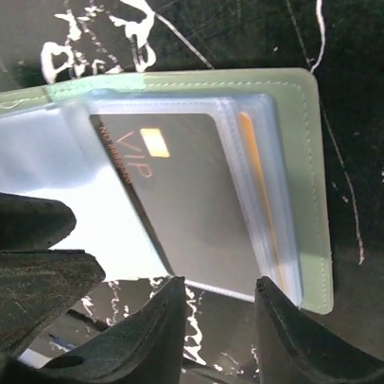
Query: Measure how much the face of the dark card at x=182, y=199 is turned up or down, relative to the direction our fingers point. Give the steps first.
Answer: Normal (right, down, forward): [-0.45, 0.62, -0.64]
Fingers: [0.04, -0.70, 0.71]
Result: up by 2°
